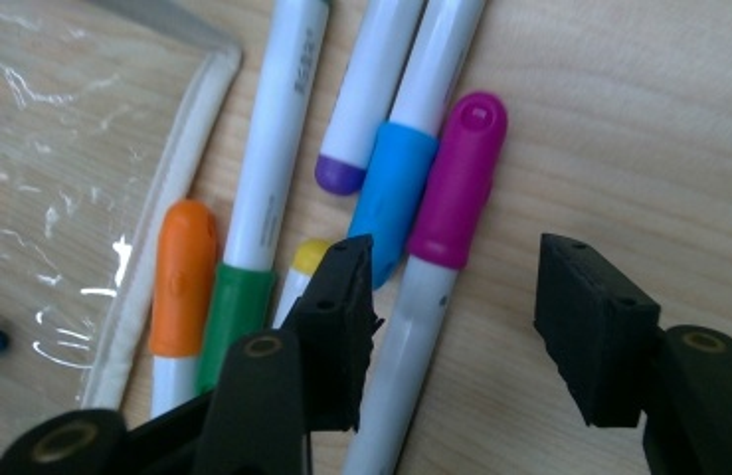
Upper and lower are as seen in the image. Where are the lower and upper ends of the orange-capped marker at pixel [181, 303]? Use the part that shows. [171, 415] and [191, 200]
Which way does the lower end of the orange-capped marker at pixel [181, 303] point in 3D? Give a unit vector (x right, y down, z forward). [-0.11, 0.99, 0.04]
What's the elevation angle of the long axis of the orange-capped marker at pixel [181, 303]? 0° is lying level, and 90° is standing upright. 2 degrees
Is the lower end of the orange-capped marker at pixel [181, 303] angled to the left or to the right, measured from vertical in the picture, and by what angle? left by 5 degrees
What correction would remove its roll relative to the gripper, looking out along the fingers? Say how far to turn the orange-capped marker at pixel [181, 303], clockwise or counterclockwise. turn it CCW by 6 degrees
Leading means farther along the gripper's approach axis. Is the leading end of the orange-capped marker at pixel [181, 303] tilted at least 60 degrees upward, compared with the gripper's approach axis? yes
